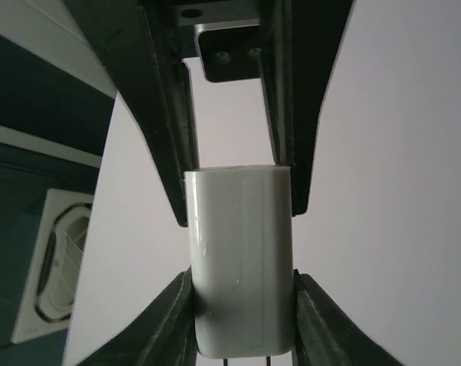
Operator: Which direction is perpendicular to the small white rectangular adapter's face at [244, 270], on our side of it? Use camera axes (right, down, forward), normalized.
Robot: x=-0.08, y=0.05, z=-1.00
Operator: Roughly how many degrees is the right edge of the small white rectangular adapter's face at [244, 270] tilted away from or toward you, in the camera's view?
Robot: Toward me by 2 deg
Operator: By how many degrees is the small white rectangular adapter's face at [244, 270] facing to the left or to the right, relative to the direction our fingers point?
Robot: To the left by 1 deg
